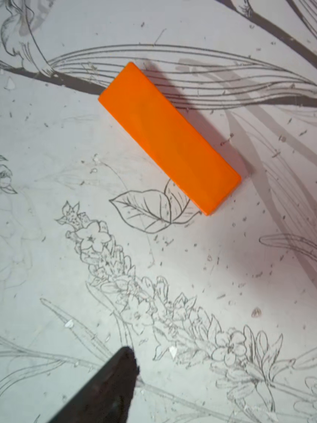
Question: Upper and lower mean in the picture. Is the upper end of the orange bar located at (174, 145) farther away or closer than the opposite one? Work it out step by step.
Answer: Ends: upper (113, 79); lower (225, 198)
Axis, lower to upper (right, down, forward): (-0.67, -0.70, 0.23)
Result: farther away

